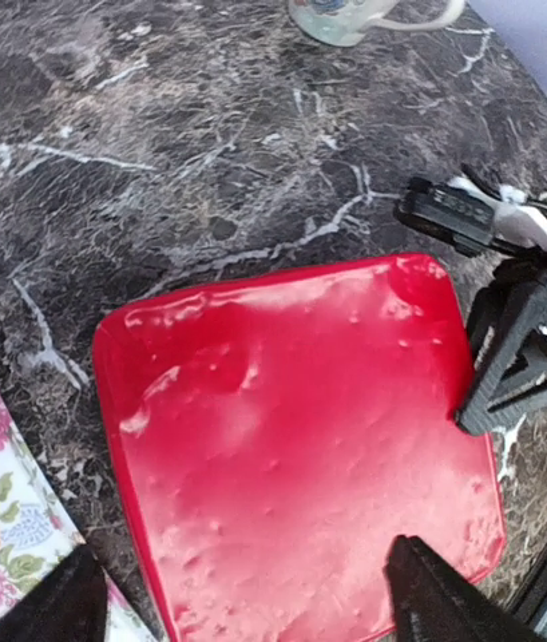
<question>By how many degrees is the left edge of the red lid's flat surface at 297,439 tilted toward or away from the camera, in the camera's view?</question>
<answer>21° toward the camera</answer>
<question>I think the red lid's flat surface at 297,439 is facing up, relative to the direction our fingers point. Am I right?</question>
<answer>yes</answer>
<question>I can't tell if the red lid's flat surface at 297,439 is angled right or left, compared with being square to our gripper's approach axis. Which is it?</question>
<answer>right</answer>
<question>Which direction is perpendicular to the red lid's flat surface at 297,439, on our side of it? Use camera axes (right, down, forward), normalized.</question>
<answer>x=0.32, y=-0.18, z=-0.93</answer>
